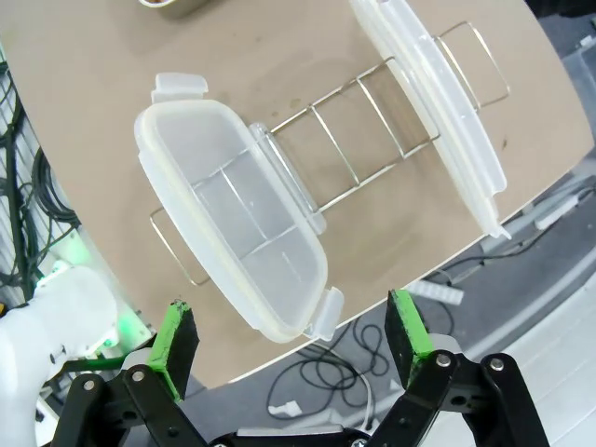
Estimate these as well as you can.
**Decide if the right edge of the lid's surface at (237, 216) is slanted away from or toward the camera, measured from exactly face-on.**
away from the camera

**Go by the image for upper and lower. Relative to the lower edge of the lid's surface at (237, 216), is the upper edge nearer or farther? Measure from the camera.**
farther

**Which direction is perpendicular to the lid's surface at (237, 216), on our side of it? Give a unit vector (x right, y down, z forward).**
(0.81, -0.46, -0.36)

